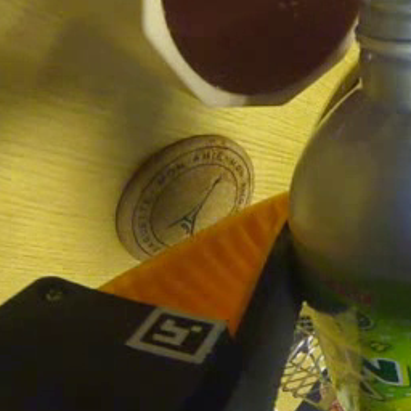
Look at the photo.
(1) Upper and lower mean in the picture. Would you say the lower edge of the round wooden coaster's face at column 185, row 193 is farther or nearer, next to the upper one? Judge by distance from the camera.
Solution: farther
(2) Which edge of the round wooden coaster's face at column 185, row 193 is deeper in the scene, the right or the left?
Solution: the right edge
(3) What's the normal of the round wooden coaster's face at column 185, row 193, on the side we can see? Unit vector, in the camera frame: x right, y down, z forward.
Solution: [0.67, 0.46, -0.59]
